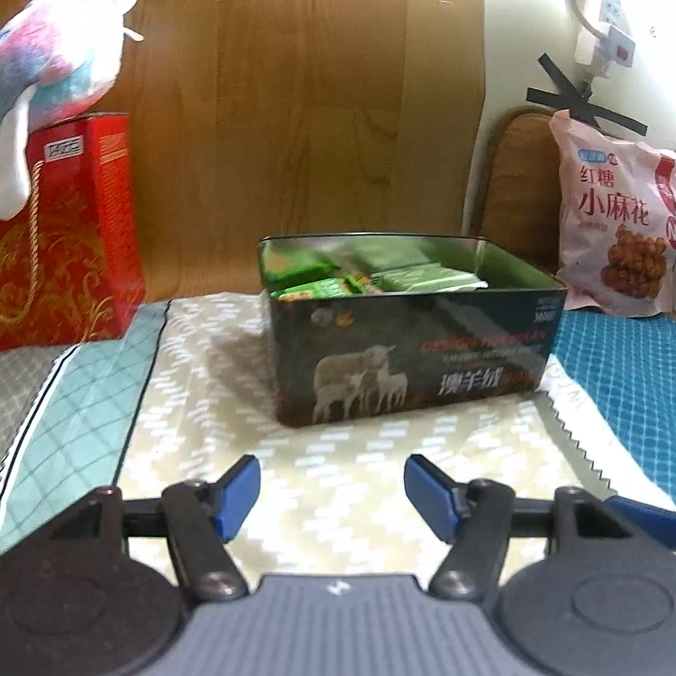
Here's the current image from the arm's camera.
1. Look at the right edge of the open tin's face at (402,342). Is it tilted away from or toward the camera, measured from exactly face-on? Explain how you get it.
Normal (right, down, forward): (0.24, 0.46, -0.85)
Result: away
